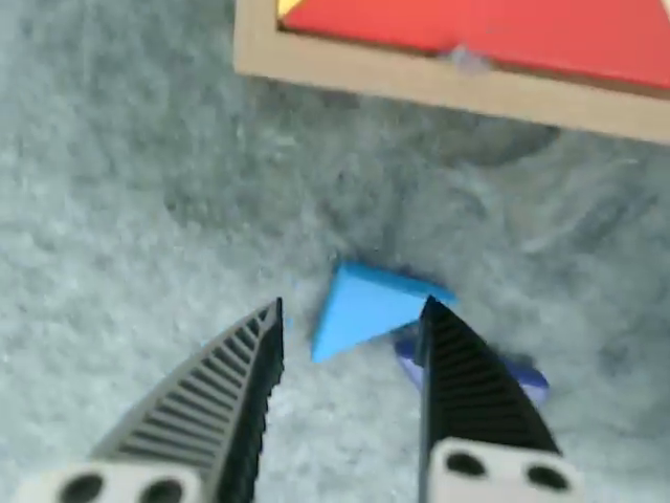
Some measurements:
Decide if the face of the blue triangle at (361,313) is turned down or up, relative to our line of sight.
down

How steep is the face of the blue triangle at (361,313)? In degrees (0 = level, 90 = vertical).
4°

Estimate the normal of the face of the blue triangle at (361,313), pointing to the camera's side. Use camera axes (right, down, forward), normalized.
[-0.03, 0.44, -0.90]

